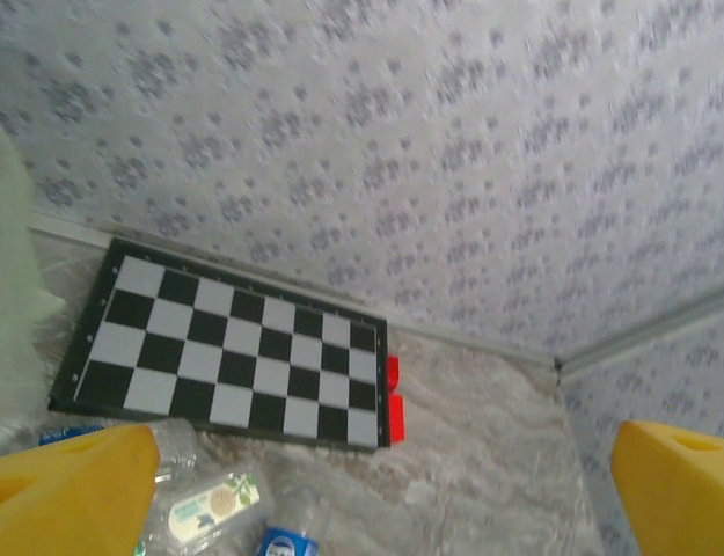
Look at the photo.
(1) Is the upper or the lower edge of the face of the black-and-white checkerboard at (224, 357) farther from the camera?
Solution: Upper.
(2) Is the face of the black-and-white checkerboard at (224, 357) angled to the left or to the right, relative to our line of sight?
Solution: Right.
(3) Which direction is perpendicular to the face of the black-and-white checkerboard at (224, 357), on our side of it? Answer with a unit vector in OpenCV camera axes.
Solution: x=0.51, y=-0.48, z=-0.71
